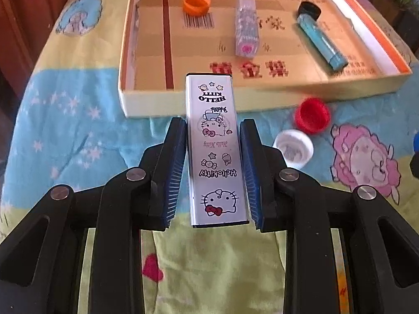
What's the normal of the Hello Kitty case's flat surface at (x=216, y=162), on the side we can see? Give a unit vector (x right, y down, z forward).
[0.11, -0.22, -0.97]
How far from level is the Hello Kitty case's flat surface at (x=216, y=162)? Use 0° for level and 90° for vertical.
10°
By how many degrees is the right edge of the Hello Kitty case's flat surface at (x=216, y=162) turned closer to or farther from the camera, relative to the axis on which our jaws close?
farther by 7°
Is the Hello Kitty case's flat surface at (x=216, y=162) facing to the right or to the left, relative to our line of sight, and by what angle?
right by 8°
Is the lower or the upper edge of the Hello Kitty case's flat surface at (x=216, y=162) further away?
upper
